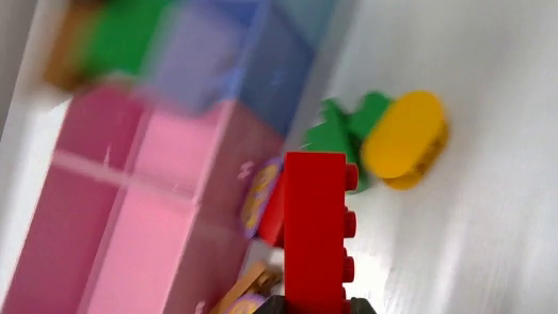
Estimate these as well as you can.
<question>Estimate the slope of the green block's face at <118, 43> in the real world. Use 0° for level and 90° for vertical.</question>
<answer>52°</answer>
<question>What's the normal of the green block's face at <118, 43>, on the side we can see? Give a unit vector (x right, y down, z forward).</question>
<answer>x=0.09, y=0.32, z=-0.94</answer>
